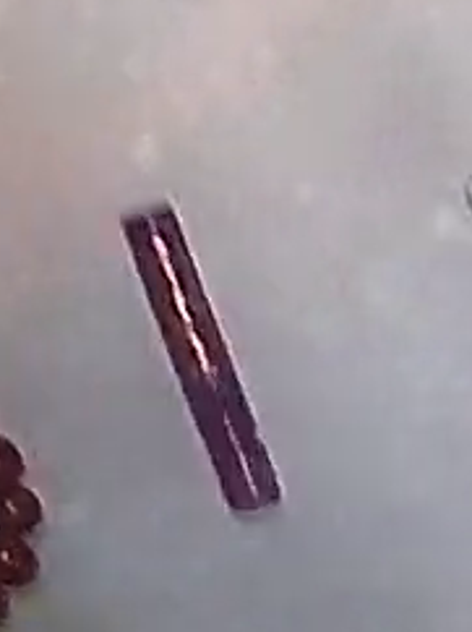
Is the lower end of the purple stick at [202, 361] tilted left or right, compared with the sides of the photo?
Right

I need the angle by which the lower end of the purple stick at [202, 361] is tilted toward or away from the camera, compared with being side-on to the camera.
4° away from the camera

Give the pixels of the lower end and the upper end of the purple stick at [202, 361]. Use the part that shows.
[263, 512] and [144, 207]

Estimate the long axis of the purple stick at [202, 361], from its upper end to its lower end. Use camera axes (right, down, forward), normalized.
x=0.34, y=0.94, z=0.04

